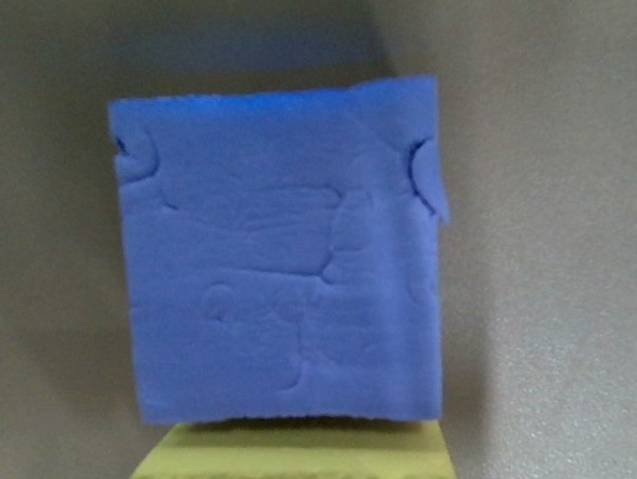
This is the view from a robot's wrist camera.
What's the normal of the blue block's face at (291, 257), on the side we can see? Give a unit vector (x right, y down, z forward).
(-0.17, -0.03, -0.98)
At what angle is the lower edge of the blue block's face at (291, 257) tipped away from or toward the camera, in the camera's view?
0°
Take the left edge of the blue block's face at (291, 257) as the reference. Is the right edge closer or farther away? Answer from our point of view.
closer
